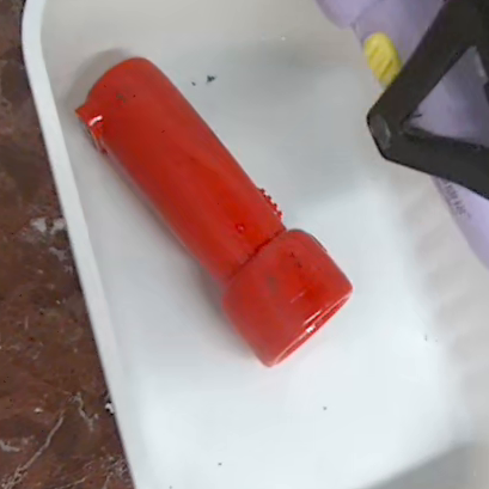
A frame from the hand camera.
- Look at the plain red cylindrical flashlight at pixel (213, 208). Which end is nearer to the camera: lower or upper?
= Lower
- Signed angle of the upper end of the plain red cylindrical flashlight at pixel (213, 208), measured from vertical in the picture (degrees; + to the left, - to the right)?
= 39
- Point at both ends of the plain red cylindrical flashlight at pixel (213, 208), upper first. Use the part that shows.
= (105, 73) and (313, 333)
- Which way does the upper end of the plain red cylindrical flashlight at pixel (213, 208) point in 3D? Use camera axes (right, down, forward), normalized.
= [-0.63, -0.75, 0.21]
